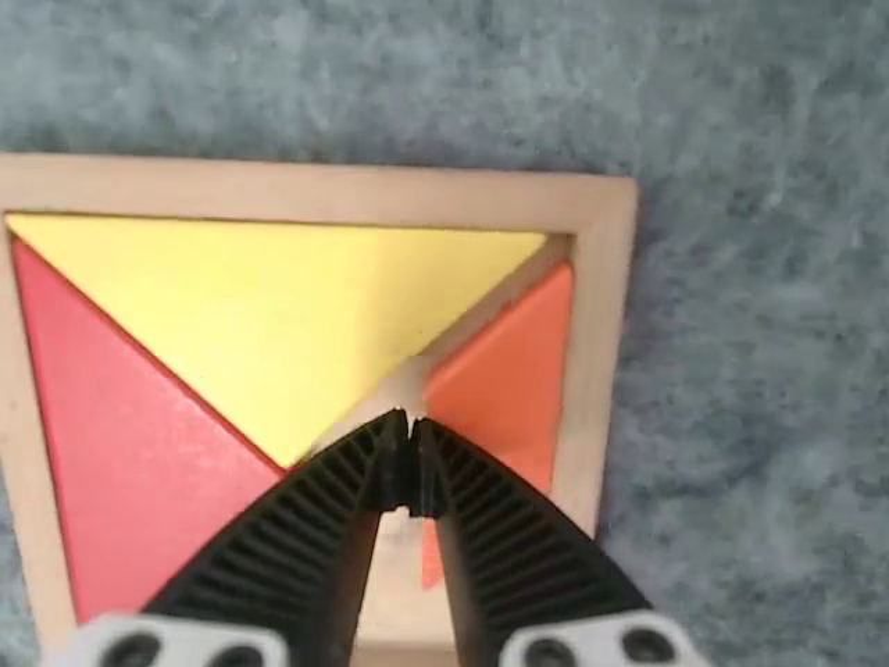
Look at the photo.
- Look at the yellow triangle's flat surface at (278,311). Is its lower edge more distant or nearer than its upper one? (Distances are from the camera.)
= more distant
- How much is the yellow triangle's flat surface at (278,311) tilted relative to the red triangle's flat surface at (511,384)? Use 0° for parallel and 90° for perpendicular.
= 1 degree
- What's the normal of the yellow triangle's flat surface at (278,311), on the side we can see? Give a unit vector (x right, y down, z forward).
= (-0.02, 0.34, -0.94)
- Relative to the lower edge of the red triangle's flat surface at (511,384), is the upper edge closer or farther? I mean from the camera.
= closer
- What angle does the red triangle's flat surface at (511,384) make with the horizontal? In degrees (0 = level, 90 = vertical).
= 1 degree
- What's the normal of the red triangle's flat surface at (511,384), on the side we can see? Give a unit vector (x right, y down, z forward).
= (-0.03, 0.32, -0.95)
